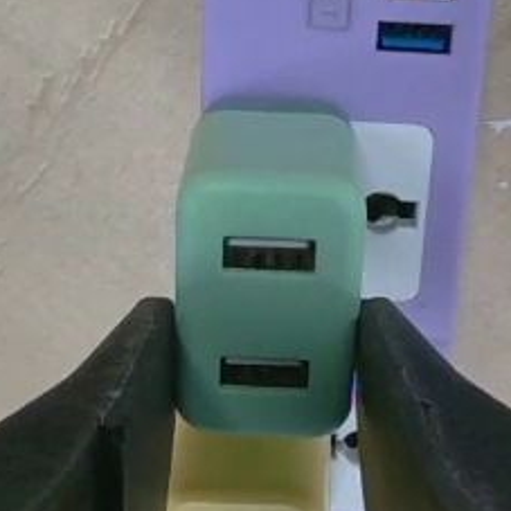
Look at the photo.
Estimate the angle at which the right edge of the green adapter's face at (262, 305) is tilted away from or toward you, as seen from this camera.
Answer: Toward by 1 deg
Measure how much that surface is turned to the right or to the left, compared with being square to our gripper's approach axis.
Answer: 0 deg
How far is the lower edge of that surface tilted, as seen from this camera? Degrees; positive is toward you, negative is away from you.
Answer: -23
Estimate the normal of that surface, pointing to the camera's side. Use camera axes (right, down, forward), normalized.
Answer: x=-0.02, y=0.34, z=-0.94
